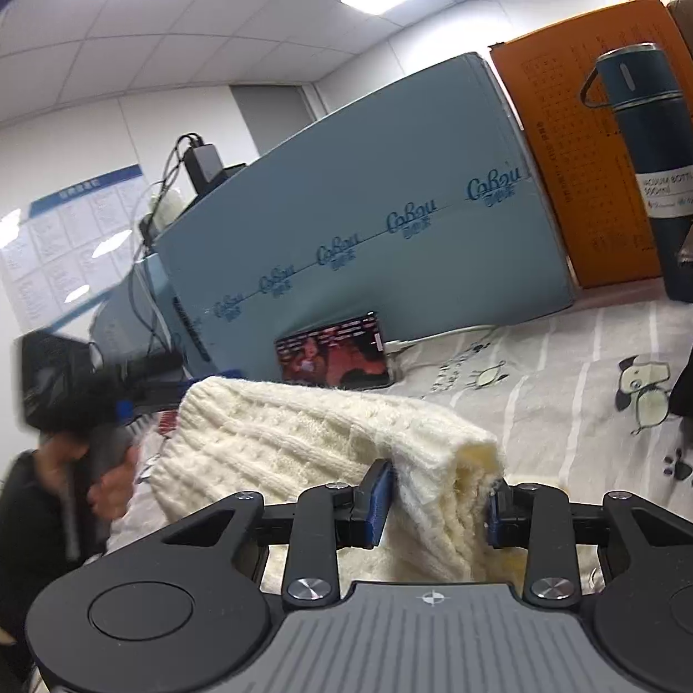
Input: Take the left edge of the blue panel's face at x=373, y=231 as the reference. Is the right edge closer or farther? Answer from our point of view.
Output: closer
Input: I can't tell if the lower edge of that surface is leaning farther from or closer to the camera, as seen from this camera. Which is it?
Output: farther
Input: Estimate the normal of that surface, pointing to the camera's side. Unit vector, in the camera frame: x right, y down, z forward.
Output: [-0.36, 0.40, -0.84]
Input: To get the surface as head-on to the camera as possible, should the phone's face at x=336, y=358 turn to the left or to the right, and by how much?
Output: turn it right by 42 degrees
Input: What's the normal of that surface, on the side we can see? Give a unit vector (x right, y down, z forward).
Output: [-0.64, 0.12, -0.75]
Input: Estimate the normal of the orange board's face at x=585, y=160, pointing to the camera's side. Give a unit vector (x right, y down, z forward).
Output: [-0.60, 0.49, -0.63]
